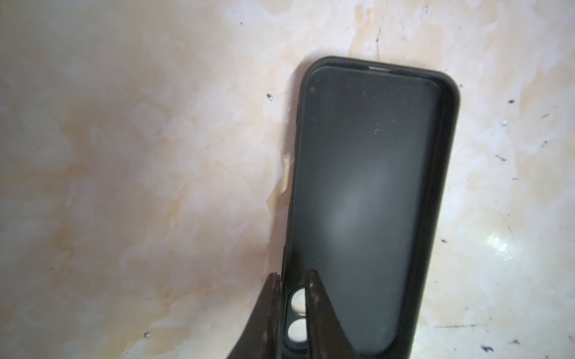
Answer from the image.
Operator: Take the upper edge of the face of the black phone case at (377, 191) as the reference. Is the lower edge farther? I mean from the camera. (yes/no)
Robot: Yes
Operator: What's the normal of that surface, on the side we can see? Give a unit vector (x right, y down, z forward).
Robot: [0.04, 0.19, -0.98]
